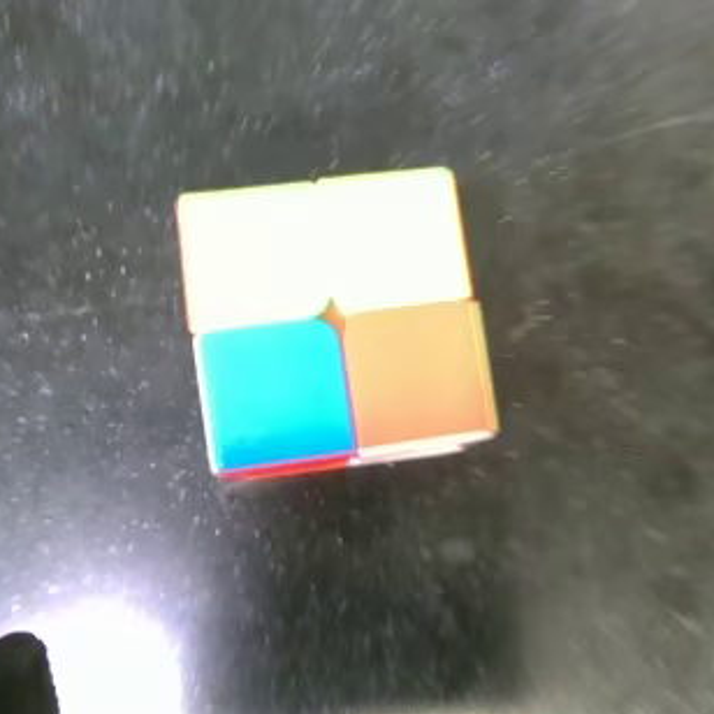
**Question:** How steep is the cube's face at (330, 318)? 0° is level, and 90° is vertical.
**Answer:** 2 degrees

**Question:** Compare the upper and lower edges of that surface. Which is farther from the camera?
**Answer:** upper

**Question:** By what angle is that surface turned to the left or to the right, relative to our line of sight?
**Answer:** right by 1 degree

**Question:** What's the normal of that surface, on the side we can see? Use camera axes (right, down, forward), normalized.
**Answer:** x=0.05, y=-0.18, z=-0.98

